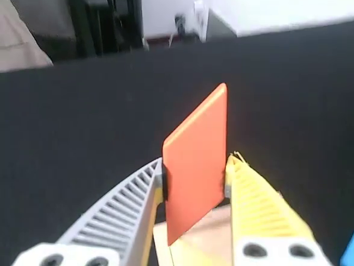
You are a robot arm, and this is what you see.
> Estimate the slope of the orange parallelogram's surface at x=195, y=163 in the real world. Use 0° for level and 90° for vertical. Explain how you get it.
Normal (right, down, forward): x=0.03, y=0.36, z=-0.93
Up: x=0.03, y=-0.67, z=-0.75
Result: 63 degrees
